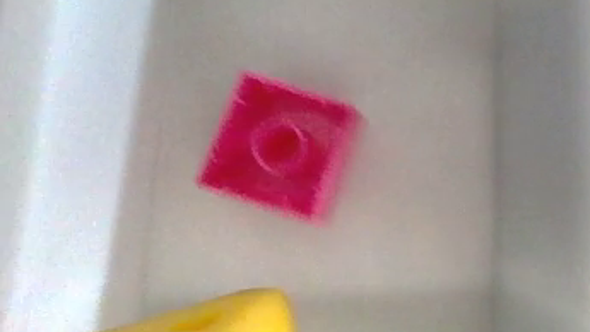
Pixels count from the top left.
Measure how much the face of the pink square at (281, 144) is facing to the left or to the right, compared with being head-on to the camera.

2 deg to the left

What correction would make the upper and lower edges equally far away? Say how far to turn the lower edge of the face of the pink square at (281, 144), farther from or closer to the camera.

turn it 4 deg farther from the camera

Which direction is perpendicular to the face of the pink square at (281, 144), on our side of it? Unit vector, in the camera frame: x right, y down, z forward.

x=-0.02, y=-0.04, z=-1.00

